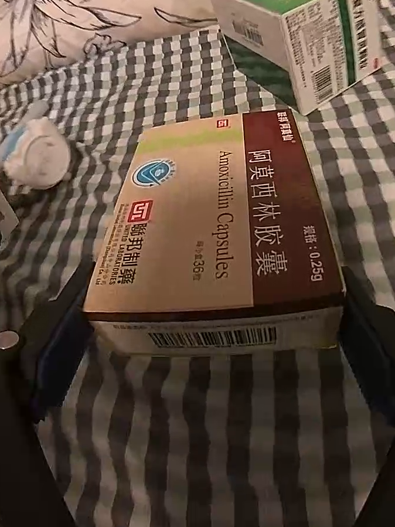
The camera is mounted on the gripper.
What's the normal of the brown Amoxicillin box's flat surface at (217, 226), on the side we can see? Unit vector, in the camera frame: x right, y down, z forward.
x=-0.20, y=-0.59, z=-0.78
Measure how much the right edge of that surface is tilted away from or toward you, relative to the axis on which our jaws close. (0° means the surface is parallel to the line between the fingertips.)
toward by 10 degrees
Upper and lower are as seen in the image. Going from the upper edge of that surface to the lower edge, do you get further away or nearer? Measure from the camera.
nearer
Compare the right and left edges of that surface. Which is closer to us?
right
